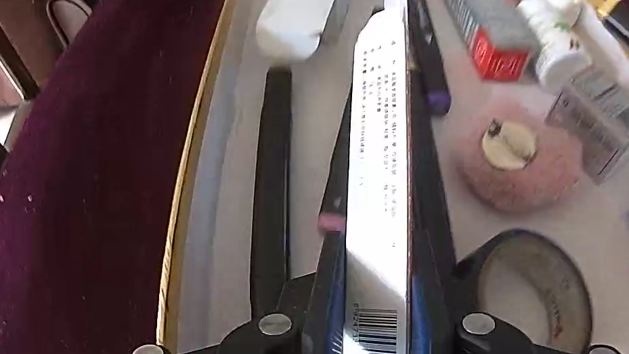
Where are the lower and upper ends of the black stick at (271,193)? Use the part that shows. (269,319) and (279,67)
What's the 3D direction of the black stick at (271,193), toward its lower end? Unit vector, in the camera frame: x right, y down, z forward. (0.01, 0.85, -0.53)
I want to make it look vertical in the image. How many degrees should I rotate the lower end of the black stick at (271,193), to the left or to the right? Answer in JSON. {"turn": "right", "degrees": 2}
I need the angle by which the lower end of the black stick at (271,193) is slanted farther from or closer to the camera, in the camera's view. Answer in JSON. {"direction": "closer", "degrees": 33}
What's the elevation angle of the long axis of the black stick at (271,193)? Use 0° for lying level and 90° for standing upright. 0°.
